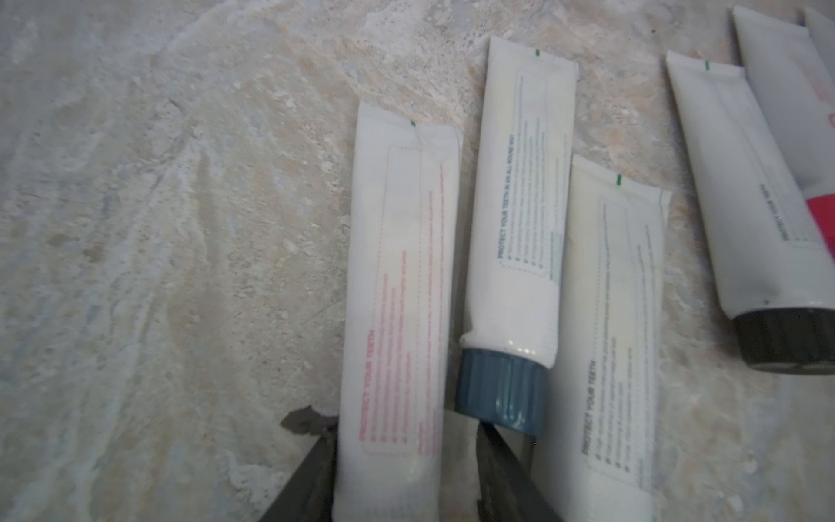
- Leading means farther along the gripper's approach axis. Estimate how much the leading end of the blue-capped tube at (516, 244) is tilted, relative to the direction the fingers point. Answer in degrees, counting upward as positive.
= 42
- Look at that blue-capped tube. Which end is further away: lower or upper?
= Upper
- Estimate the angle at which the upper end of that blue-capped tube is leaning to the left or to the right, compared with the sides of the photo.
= 6° right
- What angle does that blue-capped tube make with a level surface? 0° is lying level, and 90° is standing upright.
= 4°
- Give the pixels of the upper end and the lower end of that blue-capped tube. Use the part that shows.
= (540, 30) and (495, 436)
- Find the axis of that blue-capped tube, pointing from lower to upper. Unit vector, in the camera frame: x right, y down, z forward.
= x=0.23, y=-0.91, z=0.36
